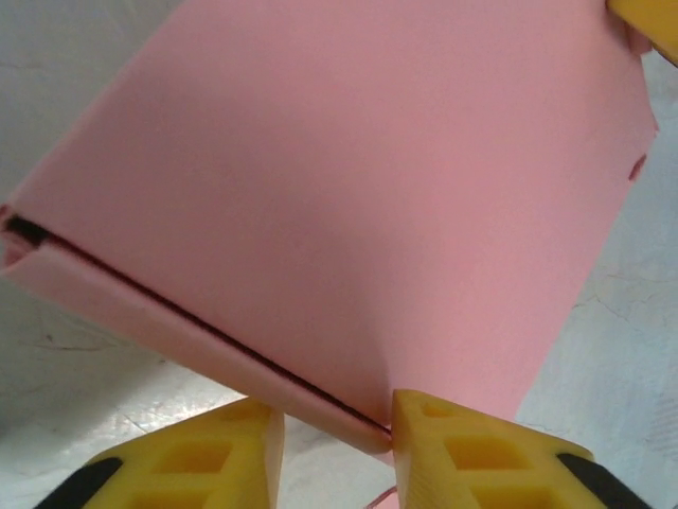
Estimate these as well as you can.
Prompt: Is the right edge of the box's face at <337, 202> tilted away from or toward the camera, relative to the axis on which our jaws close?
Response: Away.

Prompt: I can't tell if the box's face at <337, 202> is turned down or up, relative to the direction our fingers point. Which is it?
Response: Up.

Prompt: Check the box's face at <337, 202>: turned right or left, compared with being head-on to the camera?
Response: Right.

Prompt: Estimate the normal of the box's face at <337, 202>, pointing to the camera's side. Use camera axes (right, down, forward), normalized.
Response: [0.59, 0.10, -0.80]

